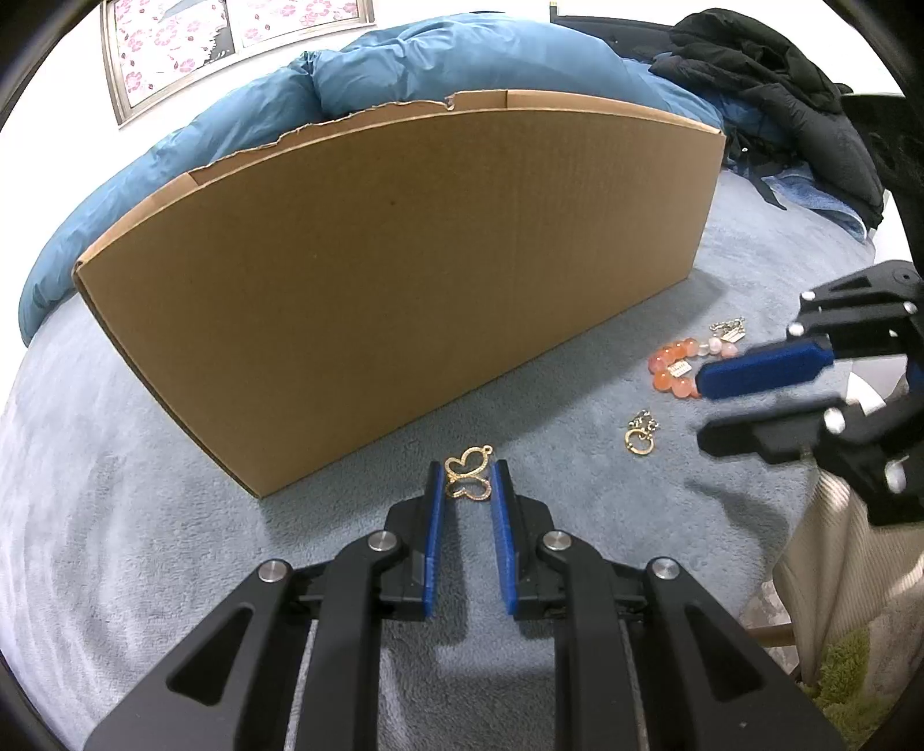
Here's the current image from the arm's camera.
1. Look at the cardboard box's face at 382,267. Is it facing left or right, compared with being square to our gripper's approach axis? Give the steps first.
Normal (right, down, forward): (0.52, 0.63, -0.59)
Fingers: (-0.01, -0.23, 0.97)
Result: right
